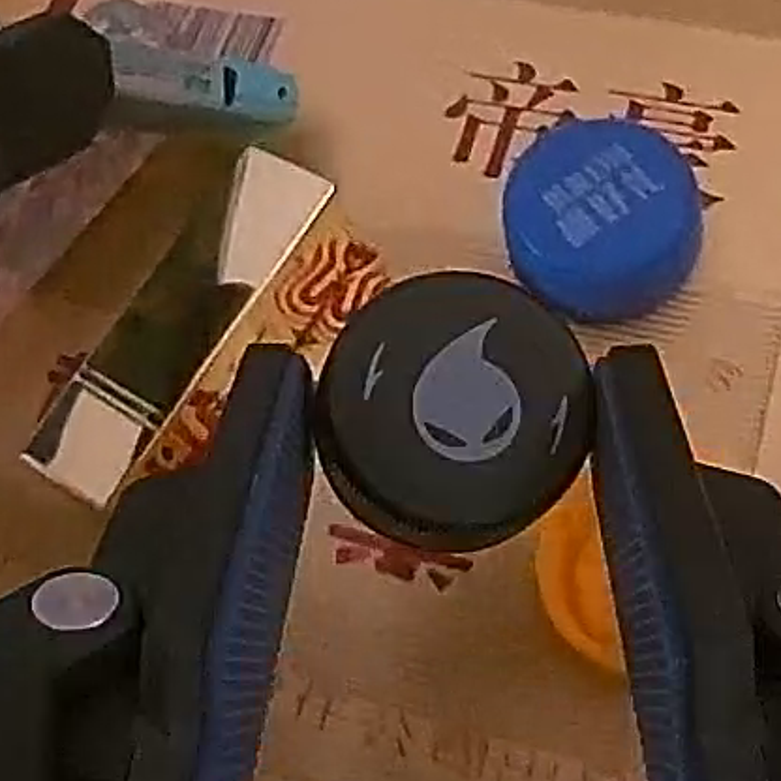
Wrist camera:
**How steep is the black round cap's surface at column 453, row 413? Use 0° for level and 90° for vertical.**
18°.

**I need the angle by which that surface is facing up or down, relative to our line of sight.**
Up by 10°.

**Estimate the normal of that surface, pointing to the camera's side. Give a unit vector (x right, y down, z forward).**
[-0.01, -0.20, -0.98]

